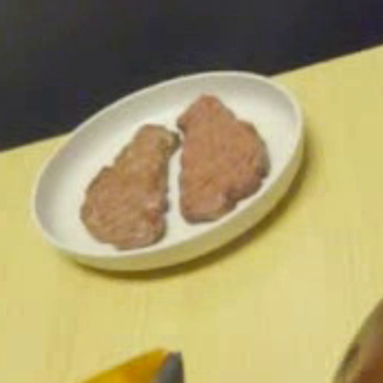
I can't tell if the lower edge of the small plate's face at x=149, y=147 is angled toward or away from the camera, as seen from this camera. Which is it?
toward

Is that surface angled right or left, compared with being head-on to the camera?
left

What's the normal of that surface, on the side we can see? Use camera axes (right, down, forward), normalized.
(-0.39, -0.67, -0.62)

